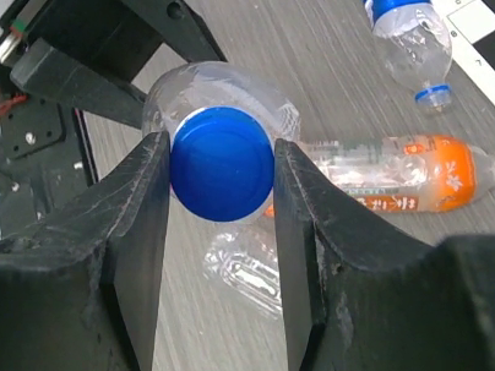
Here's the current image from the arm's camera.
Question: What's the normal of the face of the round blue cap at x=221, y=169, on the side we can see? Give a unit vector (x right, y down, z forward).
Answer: x=0.09, y=0.33, z=-0.94

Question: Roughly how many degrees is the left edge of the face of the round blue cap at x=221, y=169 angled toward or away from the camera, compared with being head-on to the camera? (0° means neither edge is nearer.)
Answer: 2° toward the camera

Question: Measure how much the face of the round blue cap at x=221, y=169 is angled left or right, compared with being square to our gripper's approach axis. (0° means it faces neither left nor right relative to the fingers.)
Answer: 5° right

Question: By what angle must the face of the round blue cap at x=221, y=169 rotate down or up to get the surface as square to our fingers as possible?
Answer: Turn it 42° down

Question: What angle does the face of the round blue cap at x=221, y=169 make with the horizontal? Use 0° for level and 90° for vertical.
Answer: 36°

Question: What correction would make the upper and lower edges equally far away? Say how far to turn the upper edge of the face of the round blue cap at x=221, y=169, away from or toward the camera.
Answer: Turn it 18° away from the camera

